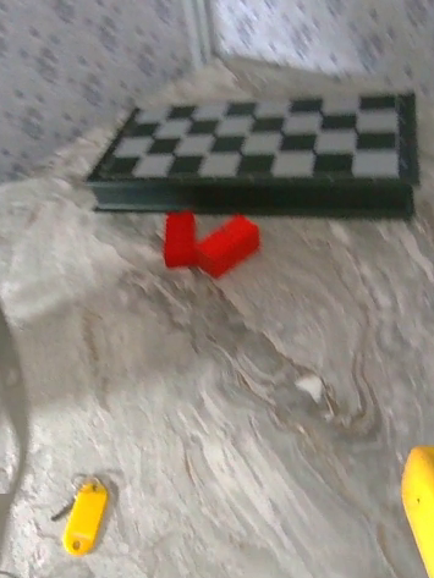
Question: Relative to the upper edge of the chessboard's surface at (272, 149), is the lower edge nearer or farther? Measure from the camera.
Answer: nearer

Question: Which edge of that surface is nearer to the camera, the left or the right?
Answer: the right edge

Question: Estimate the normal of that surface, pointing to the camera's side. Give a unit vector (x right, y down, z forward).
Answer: x=-0.14, y=-0.67, z=-0.73

